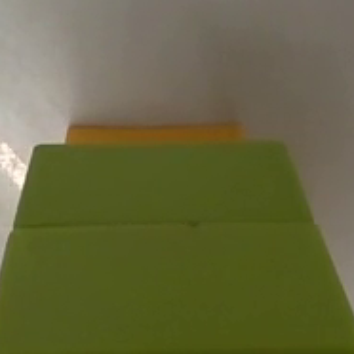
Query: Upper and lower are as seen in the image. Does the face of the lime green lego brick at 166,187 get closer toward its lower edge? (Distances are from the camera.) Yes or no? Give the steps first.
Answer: Normal (right, down, forward): (-0.01, -0.87, -0.49)
Result: Yes.
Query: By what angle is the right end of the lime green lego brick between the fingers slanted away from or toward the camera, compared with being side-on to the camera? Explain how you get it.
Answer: Ends: right 309,184; left 17,183
Axis, left to right (right, down, forward): (1.00, 0.00, -0.02)
Result: Toward by 2 degrees.
